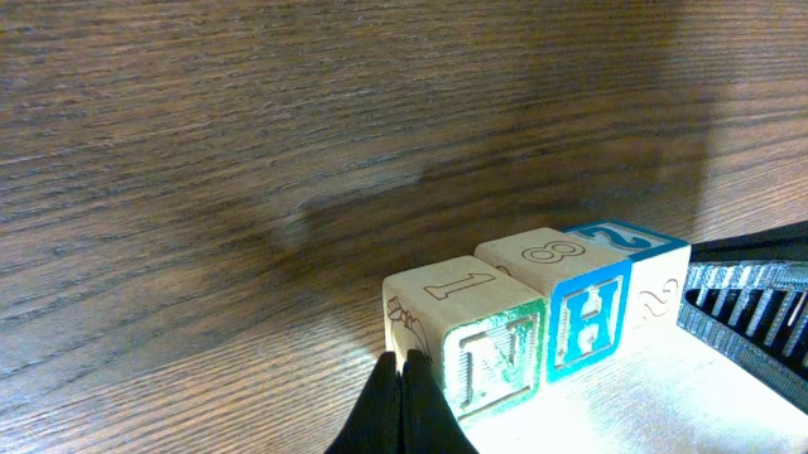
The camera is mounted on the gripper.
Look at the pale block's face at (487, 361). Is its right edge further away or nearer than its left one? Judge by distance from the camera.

further away

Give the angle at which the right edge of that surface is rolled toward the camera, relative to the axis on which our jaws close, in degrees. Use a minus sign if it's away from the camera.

-27

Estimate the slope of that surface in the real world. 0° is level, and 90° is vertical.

4°

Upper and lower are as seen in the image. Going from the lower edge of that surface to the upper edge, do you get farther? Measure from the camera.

no

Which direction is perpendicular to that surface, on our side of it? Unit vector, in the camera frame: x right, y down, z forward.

[0.44, 0.19, -0.88]

